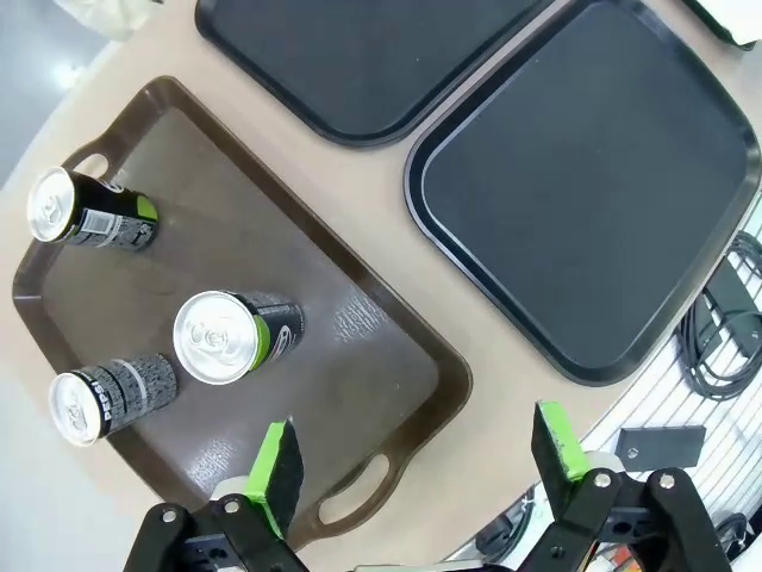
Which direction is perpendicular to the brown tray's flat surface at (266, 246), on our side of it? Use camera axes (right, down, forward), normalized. [-0.04, 0.02, -1.00]
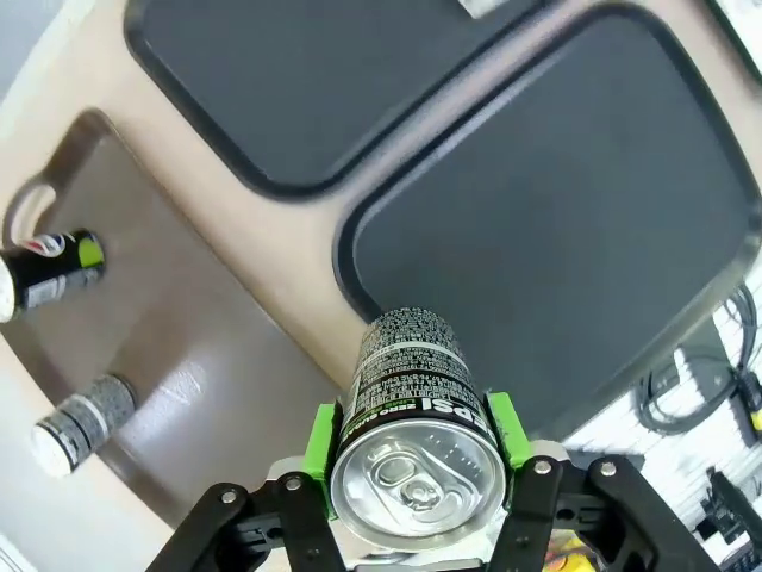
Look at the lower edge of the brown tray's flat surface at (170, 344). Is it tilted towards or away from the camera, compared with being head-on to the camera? Away from the camera
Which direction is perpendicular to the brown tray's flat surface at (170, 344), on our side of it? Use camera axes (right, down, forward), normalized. [-0.07, 0.26, -0.96]
